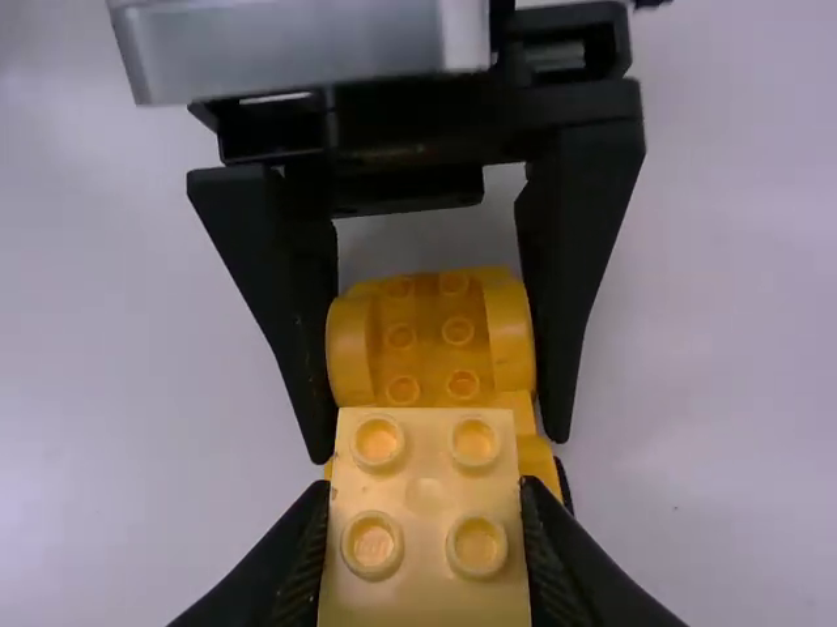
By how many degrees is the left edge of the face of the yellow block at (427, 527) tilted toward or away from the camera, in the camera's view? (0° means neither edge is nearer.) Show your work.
Normal (right, down, forward): (-0.03, -0.49, -0.87)
Result: 1 degree away
